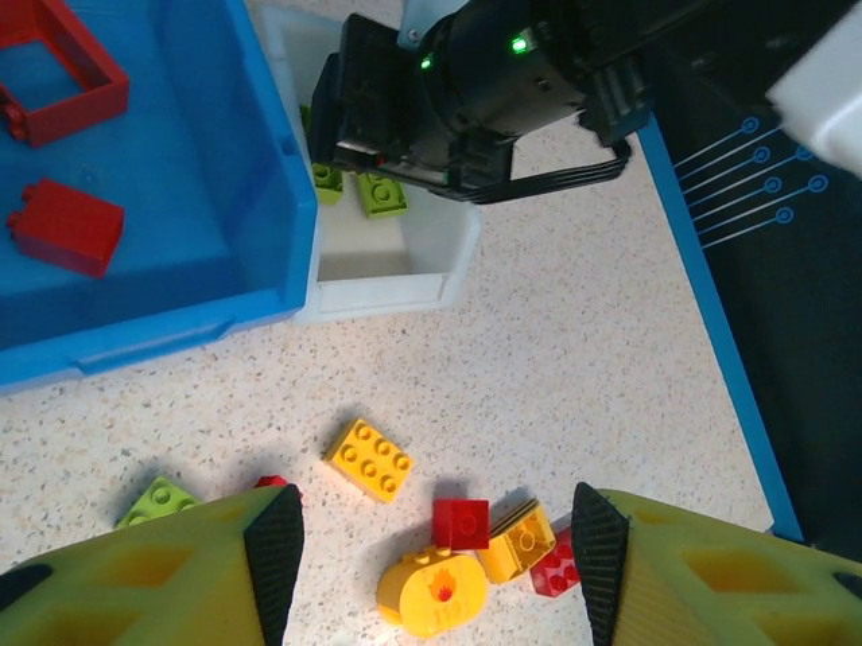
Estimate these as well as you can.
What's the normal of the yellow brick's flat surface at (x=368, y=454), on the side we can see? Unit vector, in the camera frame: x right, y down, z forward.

(0.50, -0.24, -0.83)

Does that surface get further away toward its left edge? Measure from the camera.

no

